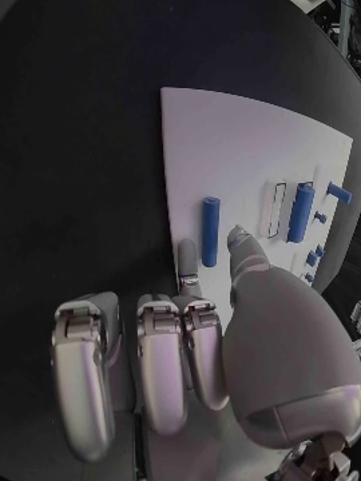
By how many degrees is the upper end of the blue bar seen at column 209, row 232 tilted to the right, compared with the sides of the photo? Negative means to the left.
3
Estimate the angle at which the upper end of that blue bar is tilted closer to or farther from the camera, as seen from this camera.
Closer to the camera by 29°
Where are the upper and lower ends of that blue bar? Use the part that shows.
column 211, row 197 and column 208, row 266
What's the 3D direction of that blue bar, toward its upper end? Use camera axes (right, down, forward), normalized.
(-0.05, -0.86, -0.51)
